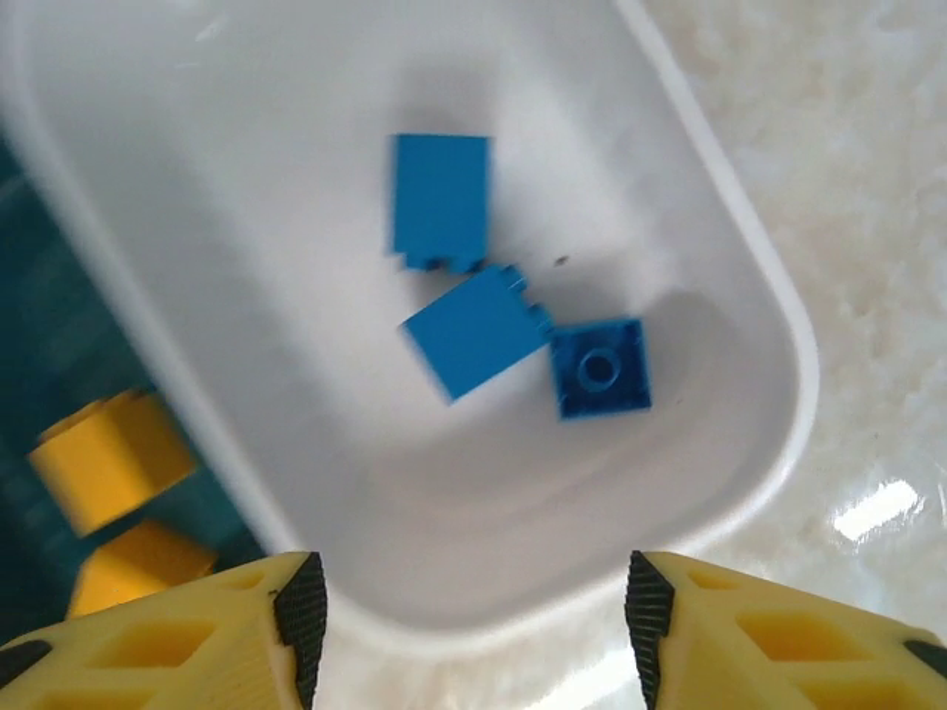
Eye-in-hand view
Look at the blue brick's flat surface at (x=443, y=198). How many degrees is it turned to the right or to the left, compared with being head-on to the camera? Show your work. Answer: Normal (right, down, forward): [-0.12, 0.13, -0.98]
Result: 10 degrees left
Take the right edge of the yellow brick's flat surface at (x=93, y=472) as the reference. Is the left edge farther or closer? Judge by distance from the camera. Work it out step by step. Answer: Normal (right, down, forward): [-0.12, 0.15, -0.98]
Result: Farther
